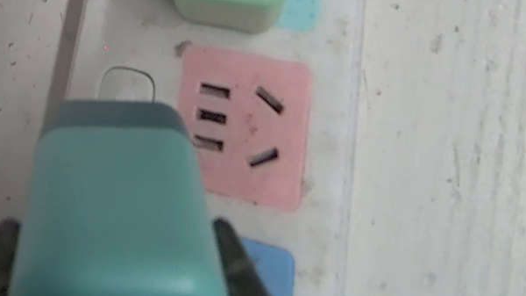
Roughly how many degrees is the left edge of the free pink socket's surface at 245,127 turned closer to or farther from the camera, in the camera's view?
farther by 3°
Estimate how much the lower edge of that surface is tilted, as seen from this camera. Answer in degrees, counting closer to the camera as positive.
0
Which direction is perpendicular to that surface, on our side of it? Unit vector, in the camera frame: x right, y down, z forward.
[-0.02, 0.03, -1.00]
